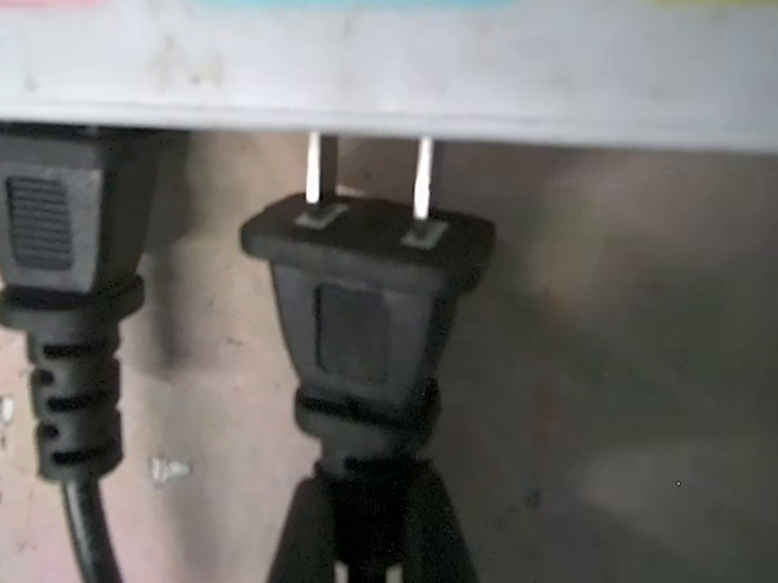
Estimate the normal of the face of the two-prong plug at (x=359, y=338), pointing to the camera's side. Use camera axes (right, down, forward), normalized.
x=-0.25, y=0.36, z=-0.90

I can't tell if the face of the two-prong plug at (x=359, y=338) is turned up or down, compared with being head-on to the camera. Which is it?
down

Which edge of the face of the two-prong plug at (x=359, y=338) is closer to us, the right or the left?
the right edge

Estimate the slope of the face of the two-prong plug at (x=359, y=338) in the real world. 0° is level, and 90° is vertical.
4°

